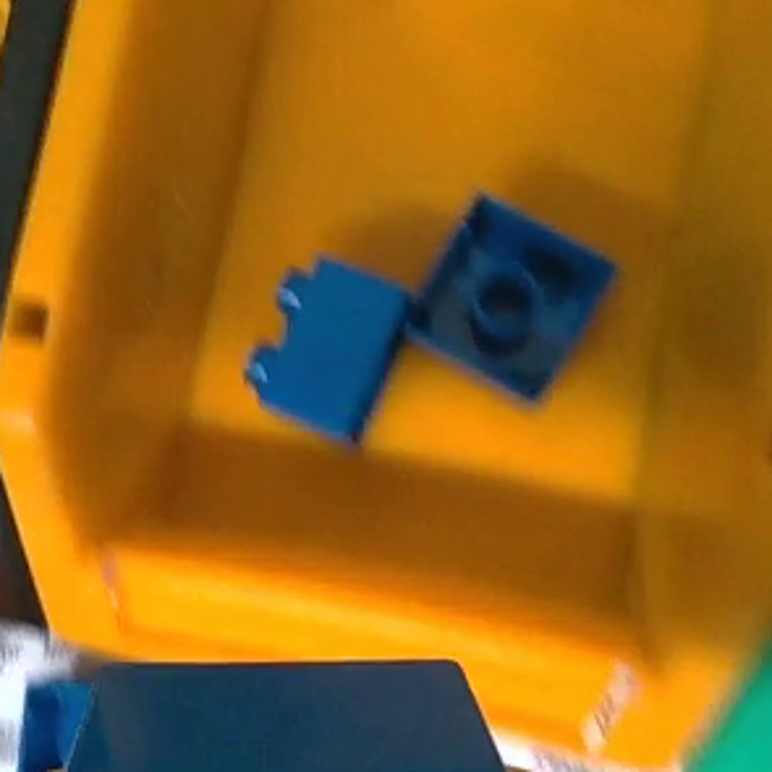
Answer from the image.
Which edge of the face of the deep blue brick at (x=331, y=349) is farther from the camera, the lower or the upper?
upper

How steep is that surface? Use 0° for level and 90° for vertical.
2 deg

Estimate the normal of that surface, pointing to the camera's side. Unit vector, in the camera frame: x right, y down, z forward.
x=-0.05, y=-0.13, z=-0.99

